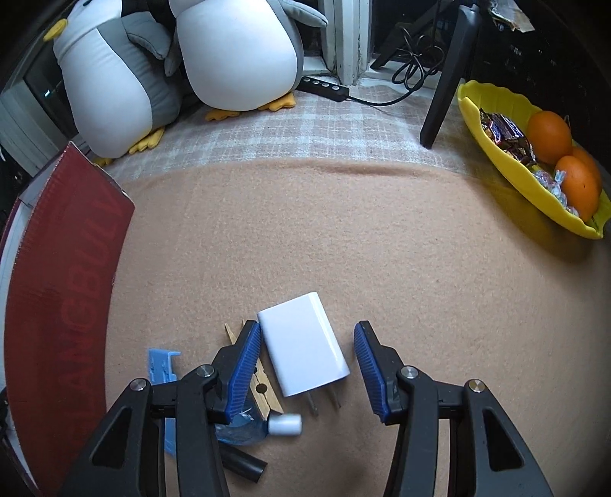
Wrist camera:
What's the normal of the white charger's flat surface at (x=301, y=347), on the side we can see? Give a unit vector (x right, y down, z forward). (-0.18, -0.44, -0.88)
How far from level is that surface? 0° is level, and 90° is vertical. 6°.
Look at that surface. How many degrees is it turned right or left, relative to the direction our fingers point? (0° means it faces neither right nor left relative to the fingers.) 13° left.
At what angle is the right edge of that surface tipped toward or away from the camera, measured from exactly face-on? 11° toward.
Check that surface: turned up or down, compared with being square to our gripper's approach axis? Up.
